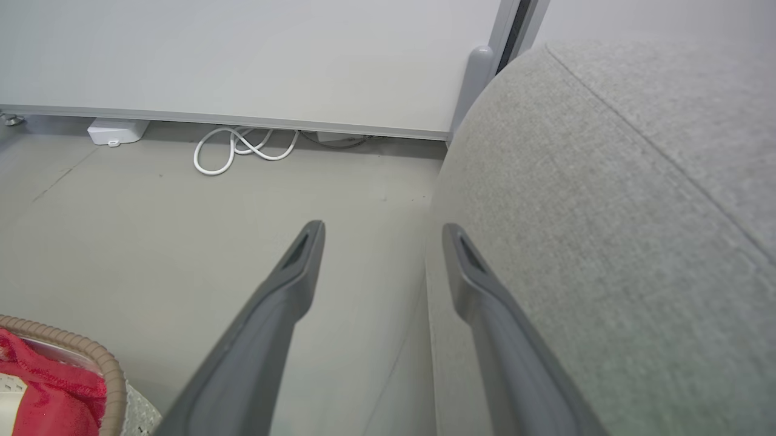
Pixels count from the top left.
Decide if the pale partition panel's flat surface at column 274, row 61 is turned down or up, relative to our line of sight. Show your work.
Normal (right, down, forward): [0.00, 0.73, -0.68]
Result: Down
